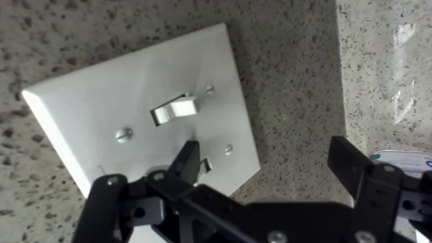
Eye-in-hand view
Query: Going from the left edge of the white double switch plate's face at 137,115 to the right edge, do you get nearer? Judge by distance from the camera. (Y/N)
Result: N
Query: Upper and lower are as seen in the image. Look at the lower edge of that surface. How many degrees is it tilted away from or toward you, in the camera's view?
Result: away by 6 degrees
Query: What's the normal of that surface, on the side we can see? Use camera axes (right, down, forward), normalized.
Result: x=0.64, y=0.12, z=-0.76
